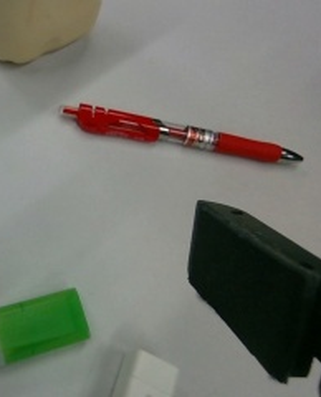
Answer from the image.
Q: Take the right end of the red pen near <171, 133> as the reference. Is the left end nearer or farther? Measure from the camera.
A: Nearer
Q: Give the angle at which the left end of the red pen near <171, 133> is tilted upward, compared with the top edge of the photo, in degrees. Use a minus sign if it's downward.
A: 11
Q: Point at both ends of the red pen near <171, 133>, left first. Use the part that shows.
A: <61, 112> and <302, 158>
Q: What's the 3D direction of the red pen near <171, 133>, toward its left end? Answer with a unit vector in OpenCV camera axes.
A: [-0.93, -0.18, -0.31]
